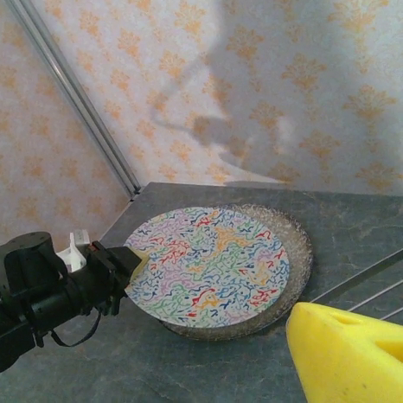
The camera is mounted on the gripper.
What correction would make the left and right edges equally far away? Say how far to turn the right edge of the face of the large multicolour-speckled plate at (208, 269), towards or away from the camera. Turn it away from the camera by 2°
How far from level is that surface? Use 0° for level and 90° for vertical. 18°
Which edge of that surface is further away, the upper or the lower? Upper
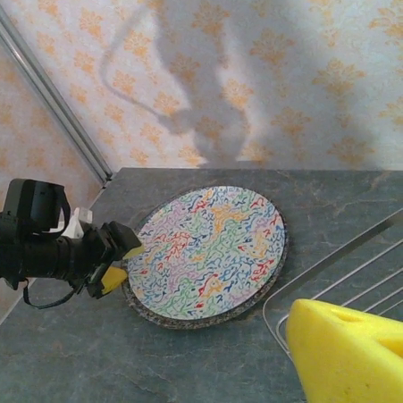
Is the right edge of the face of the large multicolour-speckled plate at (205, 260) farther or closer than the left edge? Closer
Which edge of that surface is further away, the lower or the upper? Upper
